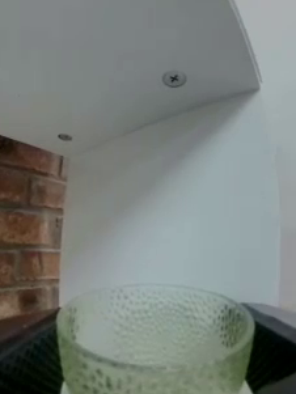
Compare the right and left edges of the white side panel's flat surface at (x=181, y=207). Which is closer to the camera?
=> right
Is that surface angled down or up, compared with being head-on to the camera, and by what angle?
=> 9° up
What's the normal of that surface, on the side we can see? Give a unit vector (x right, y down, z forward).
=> (-0.60, -0.17, -0.78)
